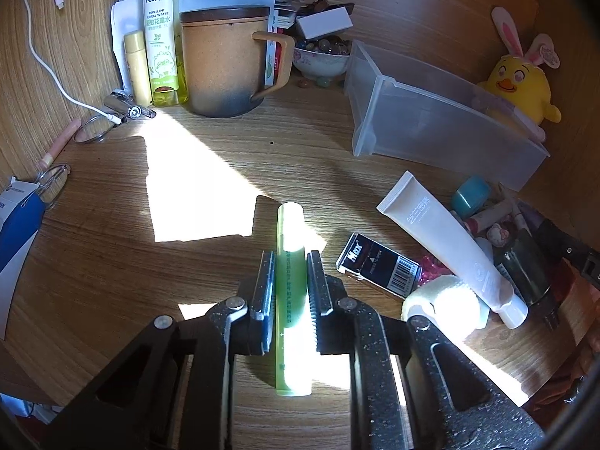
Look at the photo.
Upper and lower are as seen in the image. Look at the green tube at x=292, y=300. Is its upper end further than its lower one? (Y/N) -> Y
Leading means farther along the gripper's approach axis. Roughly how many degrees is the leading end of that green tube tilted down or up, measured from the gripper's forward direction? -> up by 36 degrees
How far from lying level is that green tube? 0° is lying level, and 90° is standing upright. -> 2 degrees
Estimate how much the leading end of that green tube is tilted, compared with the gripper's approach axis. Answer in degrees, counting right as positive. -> -1
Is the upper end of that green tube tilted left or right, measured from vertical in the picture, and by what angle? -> left by 2 degrees
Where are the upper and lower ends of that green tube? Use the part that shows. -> x=290, y=202 and x=295, y=396
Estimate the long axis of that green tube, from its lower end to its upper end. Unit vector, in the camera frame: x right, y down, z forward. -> x=-0.04, y=-0.84, z=0.54
